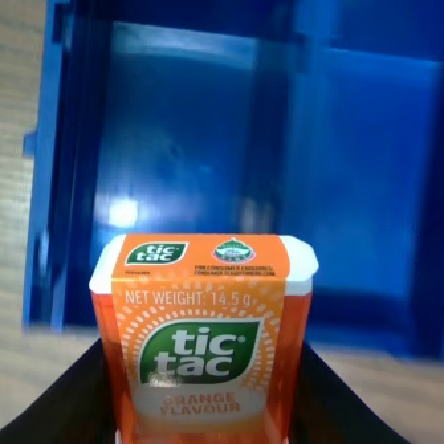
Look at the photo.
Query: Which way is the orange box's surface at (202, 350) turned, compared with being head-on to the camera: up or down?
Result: Down
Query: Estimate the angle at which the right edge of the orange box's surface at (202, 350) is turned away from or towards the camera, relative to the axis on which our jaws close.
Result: Away from the camera by 2°
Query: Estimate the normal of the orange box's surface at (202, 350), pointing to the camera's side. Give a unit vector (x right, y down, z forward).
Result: (0.03, 0.44, -0.90)
